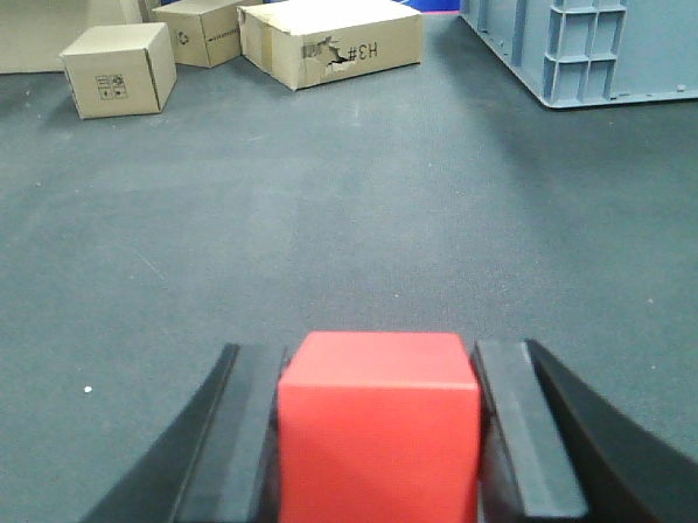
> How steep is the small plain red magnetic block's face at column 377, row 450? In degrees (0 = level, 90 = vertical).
69°
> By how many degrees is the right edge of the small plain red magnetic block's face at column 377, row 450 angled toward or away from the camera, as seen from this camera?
Toward the camera by 1°
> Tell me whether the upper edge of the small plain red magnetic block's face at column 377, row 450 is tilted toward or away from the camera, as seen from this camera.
Toward the camera
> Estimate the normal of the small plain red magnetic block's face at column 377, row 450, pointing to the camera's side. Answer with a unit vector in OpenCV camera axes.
[-0.06, 0.28, -0.96]
